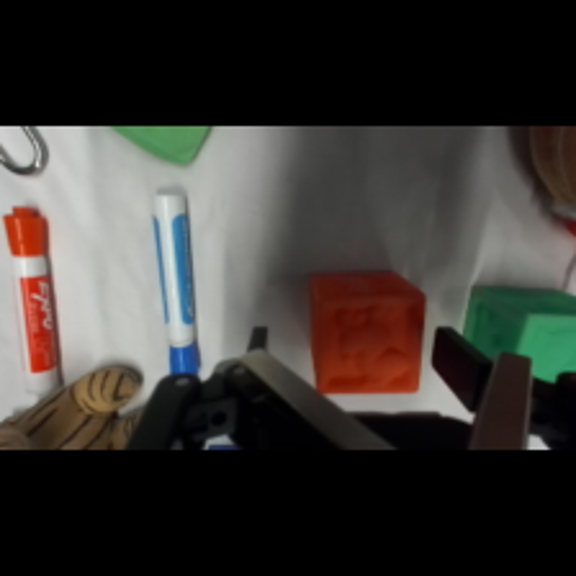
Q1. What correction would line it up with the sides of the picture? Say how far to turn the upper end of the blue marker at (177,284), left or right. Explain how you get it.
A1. Ends: upper (169,191); lower (185,375)
Result: turn it right by 5 degrees

